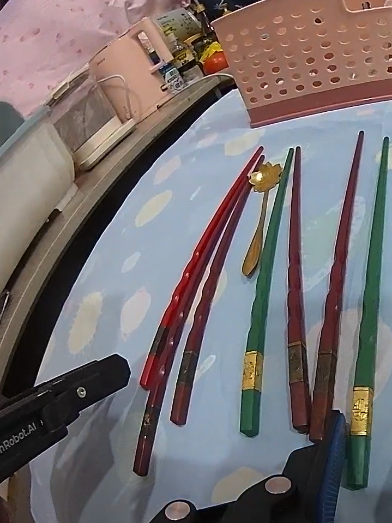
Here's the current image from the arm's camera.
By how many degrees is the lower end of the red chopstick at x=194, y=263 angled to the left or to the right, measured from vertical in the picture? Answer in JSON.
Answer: {"direction": "left", "degrees": 26}
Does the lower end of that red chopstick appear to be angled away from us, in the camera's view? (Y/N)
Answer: N
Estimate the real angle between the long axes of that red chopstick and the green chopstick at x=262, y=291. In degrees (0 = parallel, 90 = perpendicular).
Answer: 11 degrees
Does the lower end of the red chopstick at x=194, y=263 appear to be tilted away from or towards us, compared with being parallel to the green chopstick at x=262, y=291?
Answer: Away
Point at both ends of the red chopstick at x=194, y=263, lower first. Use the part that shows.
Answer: x=143, y=388 and x=263, y=148
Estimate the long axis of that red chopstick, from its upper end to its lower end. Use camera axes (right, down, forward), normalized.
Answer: [-0.39, 0.76, -0.52]
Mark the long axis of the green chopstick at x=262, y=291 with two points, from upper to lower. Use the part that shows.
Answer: x=292, y=148 and x=248, y=436
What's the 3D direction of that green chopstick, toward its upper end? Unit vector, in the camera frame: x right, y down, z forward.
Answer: [0.24, -0.72, 0.65]
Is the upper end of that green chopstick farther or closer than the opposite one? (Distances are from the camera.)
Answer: Farther
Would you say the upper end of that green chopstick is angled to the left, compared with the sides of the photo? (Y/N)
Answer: N
